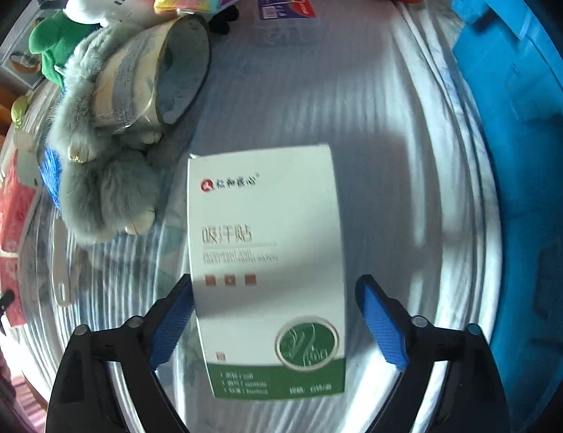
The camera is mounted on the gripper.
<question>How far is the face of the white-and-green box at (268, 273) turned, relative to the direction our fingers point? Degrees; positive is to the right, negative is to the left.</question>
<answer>-1</answer>
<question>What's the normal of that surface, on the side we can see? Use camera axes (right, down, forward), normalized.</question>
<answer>x=0.00, y=-0.16, z=-0.99</answer>
